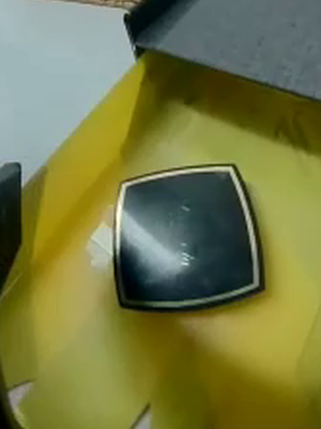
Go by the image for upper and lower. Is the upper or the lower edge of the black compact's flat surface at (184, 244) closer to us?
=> The lower edge
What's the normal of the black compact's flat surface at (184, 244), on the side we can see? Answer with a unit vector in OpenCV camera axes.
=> x=-0.20, y=-0.24, z=-0.95
